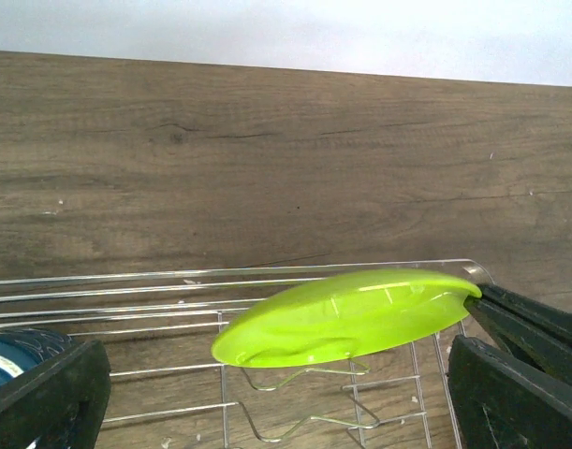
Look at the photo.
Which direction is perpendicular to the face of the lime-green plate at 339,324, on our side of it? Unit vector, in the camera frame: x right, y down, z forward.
x=0.17, y=0.81, z=-0.57

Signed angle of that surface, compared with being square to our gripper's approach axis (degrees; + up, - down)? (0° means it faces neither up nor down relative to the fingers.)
-30

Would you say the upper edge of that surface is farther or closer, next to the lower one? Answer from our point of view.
closer

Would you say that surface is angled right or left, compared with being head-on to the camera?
right

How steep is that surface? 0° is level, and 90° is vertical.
72 deg

